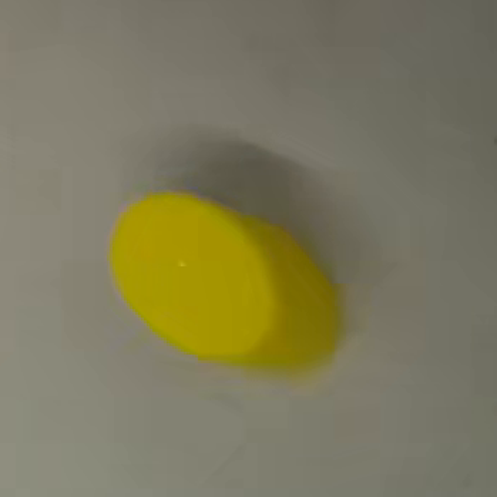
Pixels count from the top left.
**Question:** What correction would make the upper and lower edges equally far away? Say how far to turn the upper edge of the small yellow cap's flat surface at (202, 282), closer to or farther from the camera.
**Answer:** turn it 2 degrees closer to the camera

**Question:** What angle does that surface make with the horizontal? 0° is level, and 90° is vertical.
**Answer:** 2 degrees

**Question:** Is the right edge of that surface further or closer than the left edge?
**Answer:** closer

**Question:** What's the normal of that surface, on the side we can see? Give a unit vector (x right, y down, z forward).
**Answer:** [-0.31, -0.05, -0.95]

